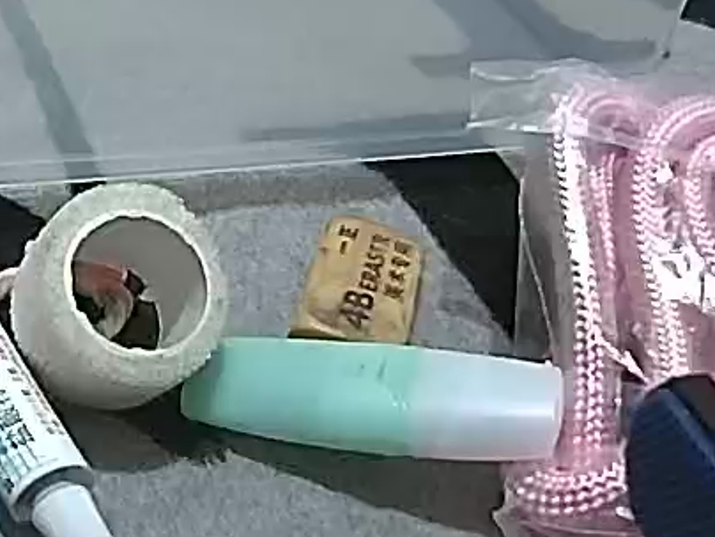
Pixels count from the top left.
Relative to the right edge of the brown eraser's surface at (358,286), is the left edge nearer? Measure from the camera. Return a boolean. true
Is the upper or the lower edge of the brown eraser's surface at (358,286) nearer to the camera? lower
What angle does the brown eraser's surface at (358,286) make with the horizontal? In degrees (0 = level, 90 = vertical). 0 degrees
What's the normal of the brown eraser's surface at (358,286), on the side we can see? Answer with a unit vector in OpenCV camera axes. [0.22, -0.73, -0.65]
